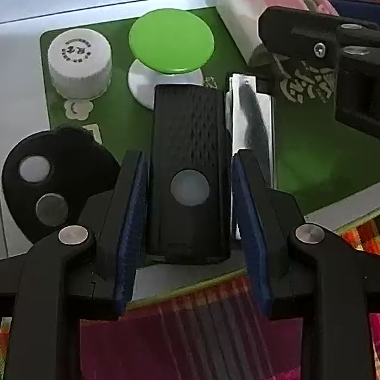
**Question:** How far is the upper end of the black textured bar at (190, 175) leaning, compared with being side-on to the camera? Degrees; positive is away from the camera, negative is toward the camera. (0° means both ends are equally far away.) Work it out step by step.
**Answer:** Ends: upper (188, 84); lower (191, 265)
Axis, lower to upper (right, down, forward): (-0.01, -0.93, 0.35)
Result: 24

